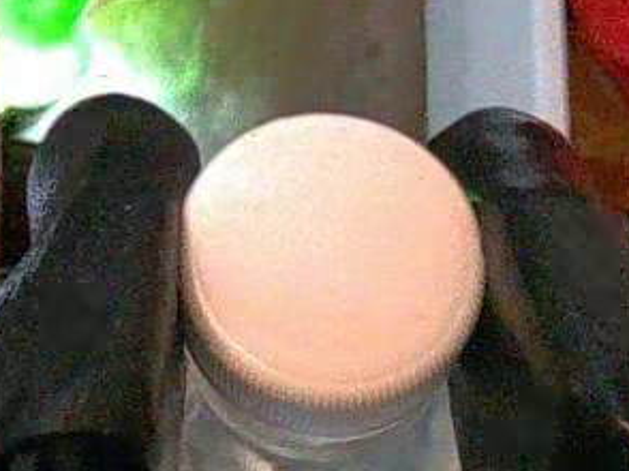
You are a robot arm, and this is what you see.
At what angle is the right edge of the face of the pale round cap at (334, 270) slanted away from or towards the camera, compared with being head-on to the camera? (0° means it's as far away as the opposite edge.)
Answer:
away by 5 deg
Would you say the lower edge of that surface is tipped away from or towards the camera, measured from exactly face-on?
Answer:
towards
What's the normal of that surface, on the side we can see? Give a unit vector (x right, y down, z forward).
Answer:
(0.05, -0.43, -0.90)
